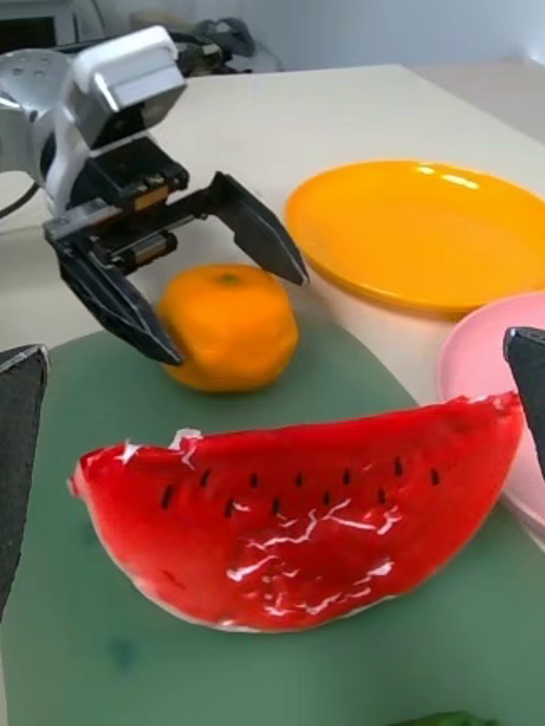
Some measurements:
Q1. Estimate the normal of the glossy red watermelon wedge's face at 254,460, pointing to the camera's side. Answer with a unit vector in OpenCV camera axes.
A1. x=0.31, y=0.33, z=-0.89

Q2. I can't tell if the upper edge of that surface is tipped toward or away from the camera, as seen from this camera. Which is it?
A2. Toward

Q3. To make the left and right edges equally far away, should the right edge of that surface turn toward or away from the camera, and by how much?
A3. Turn it 19° toward the camera

